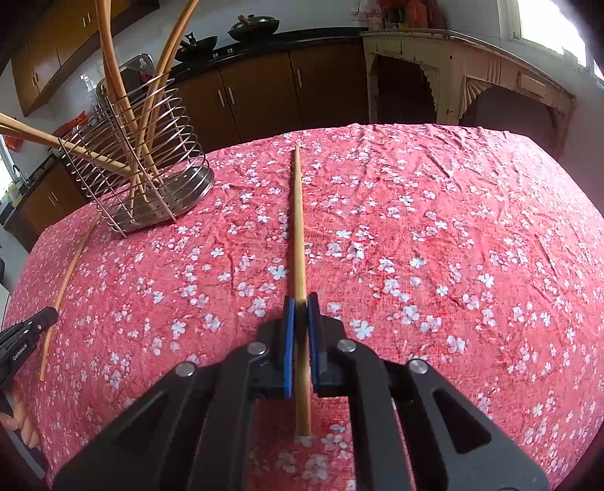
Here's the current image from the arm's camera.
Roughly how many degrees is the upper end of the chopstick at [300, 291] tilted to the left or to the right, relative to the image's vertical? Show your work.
Ends: upper [296, 145]; lower [304, 435]
Result: 1° left
